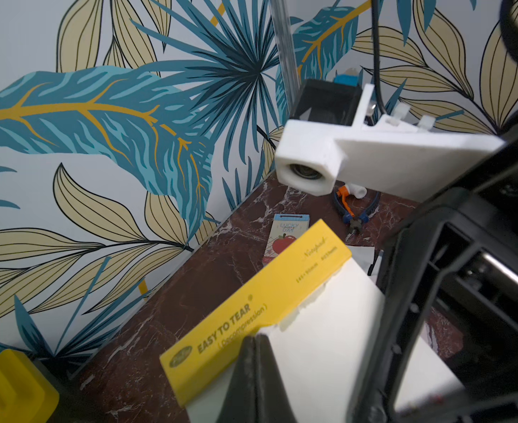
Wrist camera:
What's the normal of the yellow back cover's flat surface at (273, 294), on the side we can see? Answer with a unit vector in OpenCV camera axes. x=-0.13, y=-0.37, z=-0.92
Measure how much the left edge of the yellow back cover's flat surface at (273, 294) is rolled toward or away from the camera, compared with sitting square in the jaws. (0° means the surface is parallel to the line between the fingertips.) 8° away from the camera
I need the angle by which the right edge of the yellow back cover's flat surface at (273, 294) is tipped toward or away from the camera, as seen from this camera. 4° toward the camera
